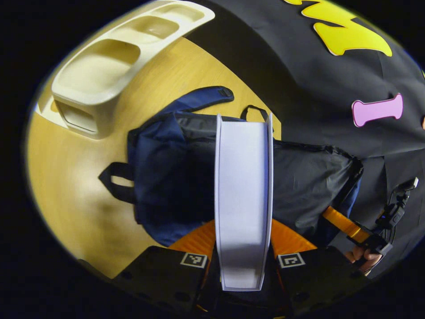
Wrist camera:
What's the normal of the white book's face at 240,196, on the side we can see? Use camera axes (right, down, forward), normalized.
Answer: (-0.19, -0.11, -0.98)
